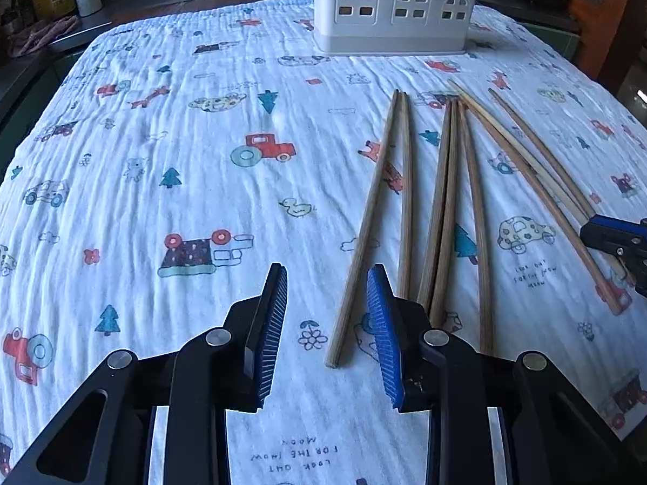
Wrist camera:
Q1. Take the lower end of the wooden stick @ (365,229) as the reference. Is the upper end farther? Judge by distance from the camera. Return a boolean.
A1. true

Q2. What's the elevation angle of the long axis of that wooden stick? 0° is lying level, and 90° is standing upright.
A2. 0 deg

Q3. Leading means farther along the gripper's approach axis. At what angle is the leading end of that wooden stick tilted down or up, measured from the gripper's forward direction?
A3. 33 deg up

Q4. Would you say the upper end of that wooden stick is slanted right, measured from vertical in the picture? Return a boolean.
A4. true

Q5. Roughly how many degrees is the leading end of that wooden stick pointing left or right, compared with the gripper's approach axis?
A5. 18 deg right

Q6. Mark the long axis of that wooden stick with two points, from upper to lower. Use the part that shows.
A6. (395,90) and (329,367)

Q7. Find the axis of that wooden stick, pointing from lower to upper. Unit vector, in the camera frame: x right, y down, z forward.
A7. x=0.26, y=-0.81, z=0.52

